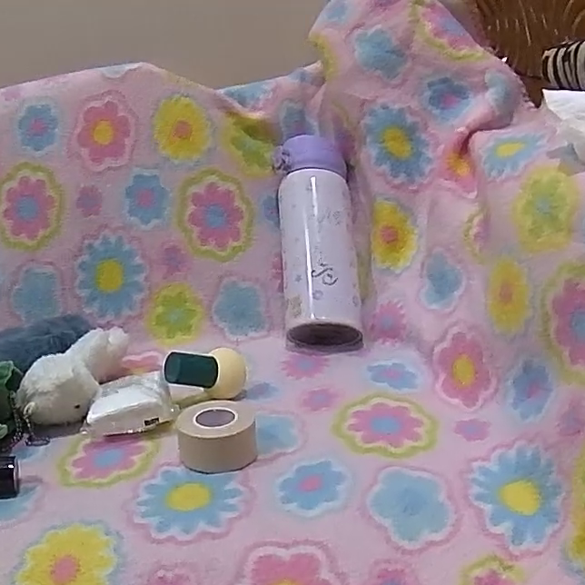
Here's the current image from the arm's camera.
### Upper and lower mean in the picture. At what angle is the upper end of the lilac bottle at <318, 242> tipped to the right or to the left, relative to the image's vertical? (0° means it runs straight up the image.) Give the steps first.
Ends: upper <303, 133>; lower <328, 352>
Result: To the left by 7 degrees

